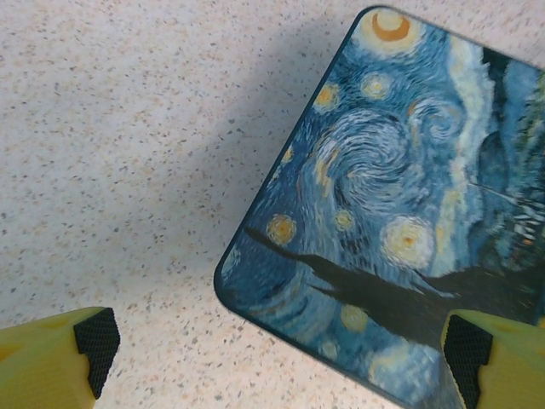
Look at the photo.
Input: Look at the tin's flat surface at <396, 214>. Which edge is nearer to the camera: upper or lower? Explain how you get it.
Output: Normal (right, down, forward): x=0.00, y=-0.24, z=-0.97
Result: Lower
